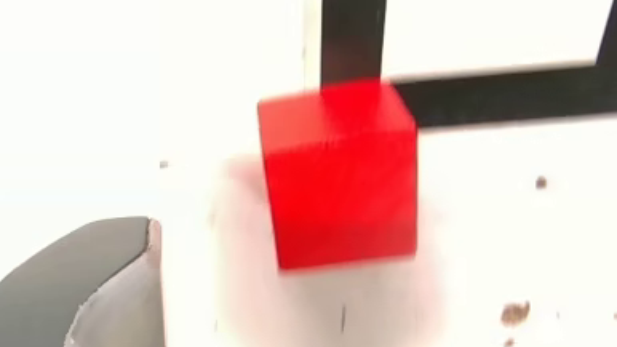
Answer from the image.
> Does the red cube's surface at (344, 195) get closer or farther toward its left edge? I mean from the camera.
Closer
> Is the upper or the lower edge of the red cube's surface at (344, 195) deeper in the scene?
Lower
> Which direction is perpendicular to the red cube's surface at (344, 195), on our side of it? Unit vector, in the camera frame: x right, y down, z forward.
(0.10, 0.44, -0.89)
